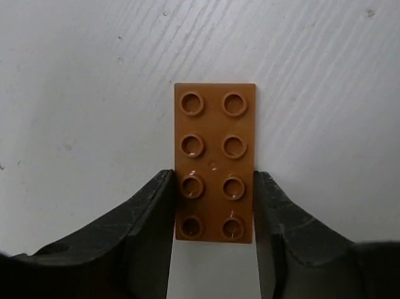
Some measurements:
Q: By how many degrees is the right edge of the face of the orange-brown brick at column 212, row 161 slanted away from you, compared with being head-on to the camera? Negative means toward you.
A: -8
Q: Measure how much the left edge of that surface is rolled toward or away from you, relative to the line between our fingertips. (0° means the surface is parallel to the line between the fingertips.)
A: away from me by 5°
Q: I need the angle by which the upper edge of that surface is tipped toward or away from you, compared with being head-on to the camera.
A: toward me by 6°
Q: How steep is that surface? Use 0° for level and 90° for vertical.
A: 4°
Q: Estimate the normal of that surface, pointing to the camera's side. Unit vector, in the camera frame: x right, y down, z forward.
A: (-0.17, 0.07, -0.98)
